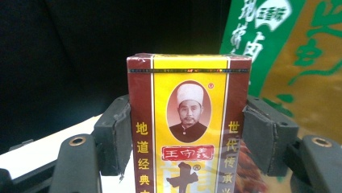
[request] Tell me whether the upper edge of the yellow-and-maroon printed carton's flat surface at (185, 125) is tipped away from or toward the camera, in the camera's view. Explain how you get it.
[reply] Normal (right, down, forward): (0.02, 0.25, -0.97)
Result: toward
